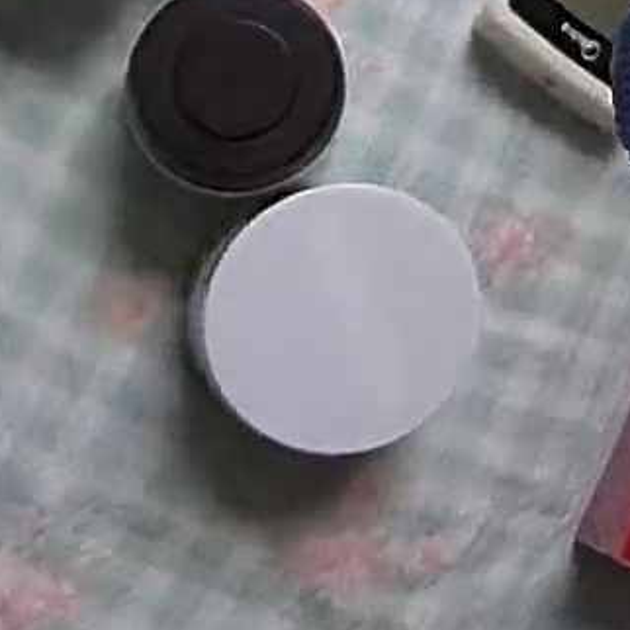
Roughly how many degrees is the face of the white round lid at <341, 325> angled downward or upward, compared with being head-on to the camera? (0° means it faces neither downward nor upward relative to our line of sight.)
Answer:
down by 4°
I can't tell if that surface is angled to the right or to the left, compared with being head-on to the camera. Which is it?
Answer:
right
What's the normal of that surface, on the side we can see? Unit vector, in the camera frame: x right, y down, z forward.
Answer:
x=0.20, y=0.05, z=-0.98
